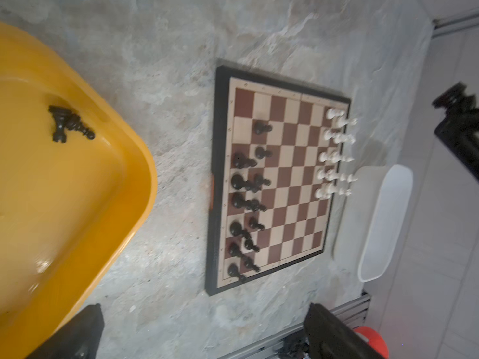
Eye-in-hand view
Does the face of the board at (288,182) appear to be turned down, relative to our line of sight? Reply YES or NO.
YES
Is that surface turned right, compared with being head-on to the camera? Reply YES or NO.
YES
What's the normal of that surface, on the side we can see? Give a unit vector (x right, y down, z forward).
(0.63, 0.18, -0.75)
